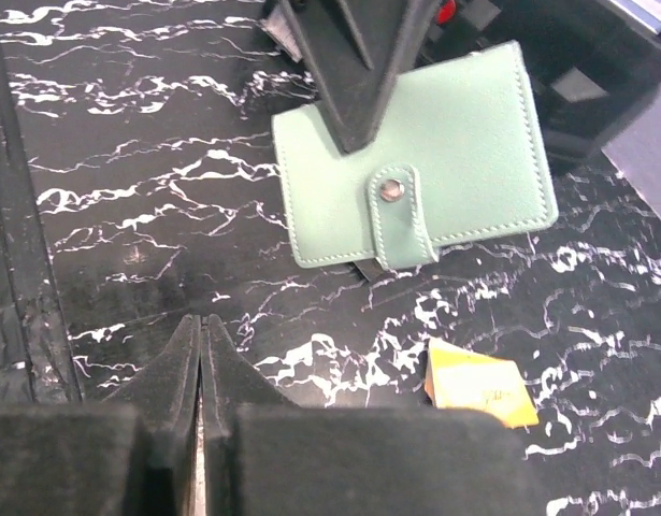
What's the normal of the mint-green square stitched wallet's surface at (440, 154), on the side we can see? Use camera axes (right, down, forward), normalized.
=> [-0.27, -0.07, -0.96]
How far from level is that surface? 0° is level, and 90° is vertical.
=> 47°
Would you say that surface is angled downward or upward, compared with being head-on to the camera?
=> up
